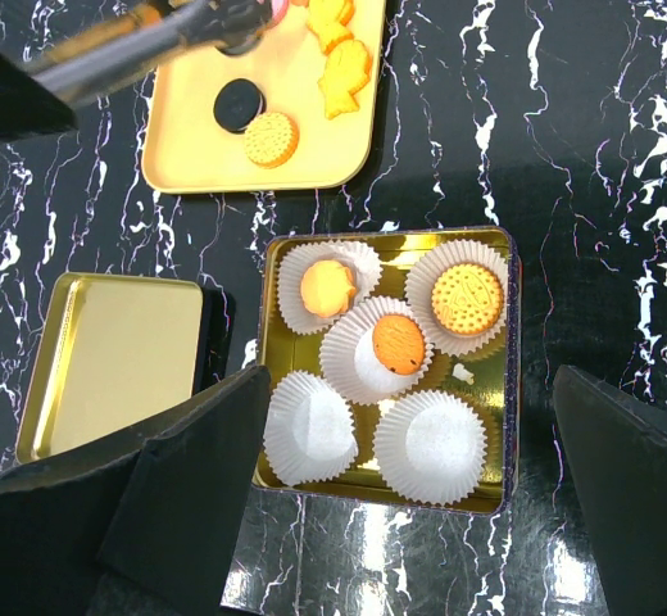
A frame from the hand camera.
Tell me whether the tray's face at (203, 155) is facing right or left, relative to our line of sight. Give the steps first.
Normal (right, down, forward): x=-0.44, y=-0.15, z=-0.89
Result: left
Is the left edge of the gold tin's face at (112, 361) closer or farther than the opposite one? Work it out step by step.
Normal (right, down, forward): x=-0.44, y=-0.16, z=-0.88
Result: farther
